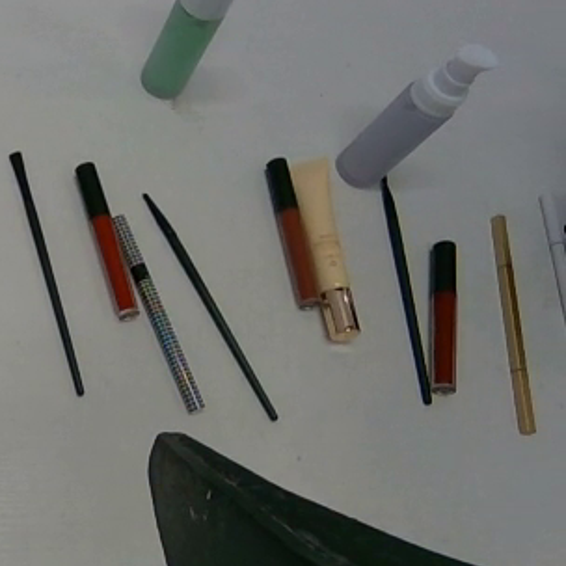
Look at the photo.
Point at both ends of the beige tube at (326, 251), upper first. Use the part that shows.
(306, 160) and (345, 341)
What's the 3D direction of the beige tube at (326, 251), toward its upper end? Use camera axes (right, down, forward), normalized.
(-0.17, -0.89, 0.41)
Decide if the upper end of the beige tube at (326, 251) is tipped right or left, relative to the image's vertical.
left
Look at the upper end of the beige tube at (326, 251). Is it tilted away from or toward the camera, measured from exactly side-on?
away from the camera
